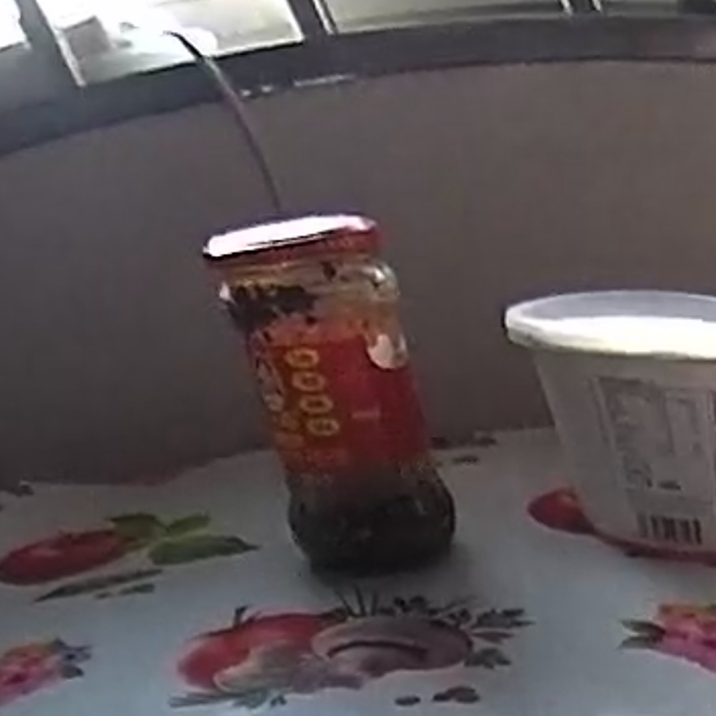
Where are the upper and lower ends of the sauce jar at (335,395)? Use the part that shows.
(277,218) and (382,576)
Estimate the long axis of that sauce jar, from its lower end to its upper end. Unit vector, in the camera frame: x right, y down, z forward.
[-0.20, -0.96, -0.21]
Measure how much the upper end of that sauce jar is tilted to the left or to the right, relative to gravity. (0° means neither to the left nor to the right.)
0°
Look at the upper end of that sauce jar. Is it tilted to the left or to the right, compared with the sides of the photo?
Left
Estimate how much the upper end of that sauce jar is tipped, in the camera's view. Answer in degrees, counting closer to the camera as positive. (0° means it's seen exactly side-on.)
14
